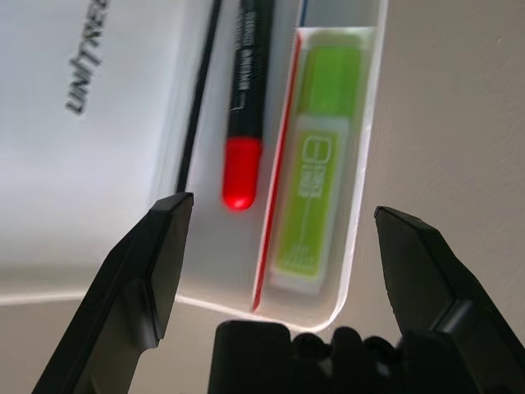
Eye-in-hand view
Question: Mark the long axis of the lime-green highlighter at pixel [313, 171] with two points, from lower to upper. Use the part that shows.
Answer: [293, 290] and [334, 43]

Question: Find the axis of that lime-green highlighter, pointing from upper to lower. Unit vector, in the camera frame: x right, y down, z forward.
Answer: x=-0.18, y=0.98, z=-0.09

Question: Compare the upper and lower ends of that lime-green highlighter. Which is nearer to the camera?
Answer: Lower

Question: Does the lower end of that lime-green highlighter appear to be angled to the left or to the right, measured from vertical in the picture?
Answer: Left

